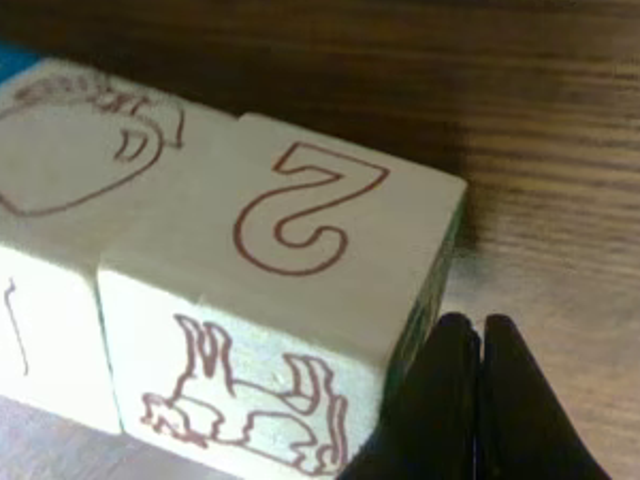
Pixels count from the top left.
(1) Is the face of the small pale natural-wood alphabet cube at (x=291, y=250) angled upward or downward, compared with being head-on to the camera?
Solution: Up
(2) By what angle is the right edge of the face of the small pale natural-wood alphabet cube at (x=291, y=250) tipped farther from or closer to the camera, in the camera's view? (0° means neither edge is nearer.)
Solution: 3 degrees closer
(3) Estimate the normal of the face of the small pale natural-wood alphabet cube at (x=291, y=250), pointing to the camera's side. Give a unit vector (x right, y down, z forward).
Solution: x=-0.01, y=-0.62, z=-0.78
